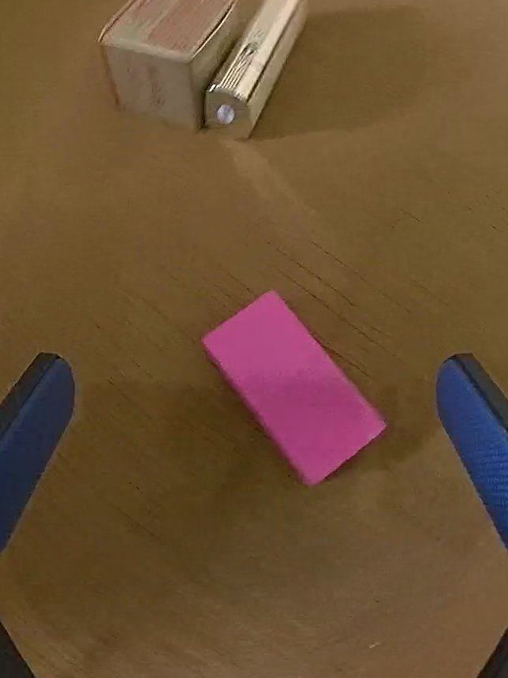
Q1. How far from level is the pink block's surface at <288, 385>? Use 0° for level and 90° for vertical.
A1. 4°

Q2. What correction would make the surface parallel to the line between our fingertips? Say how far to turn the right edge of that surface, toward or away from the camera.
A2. turn it 1° away from the camera

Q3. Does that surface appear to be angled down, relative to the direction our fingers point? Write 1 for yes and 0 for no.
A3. 0

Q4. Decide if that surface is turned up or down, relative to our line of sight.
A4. up

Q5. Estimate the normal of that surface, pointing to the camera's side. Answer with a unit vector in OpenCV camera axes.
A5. x=-0.02, y=-0.28, z=-0.96

